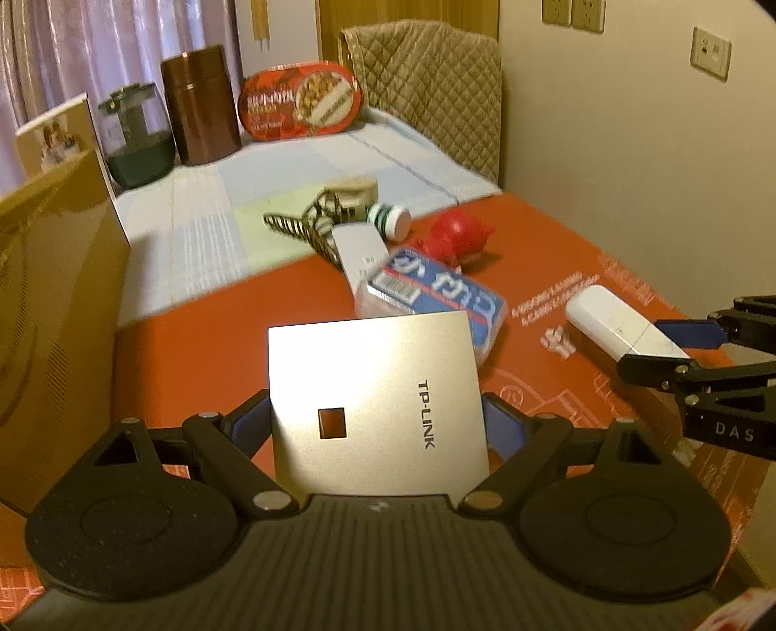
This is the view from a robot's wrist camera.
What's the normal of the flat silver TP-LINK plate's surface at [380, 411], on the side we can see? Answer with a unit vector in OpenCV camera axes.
[0.02, -0.33, -0.94]
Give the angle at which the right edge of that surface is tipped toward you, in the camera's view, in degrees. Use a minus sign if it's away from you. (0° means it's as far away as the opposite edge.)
0
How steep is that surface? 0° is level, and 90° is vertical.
25 degrees.
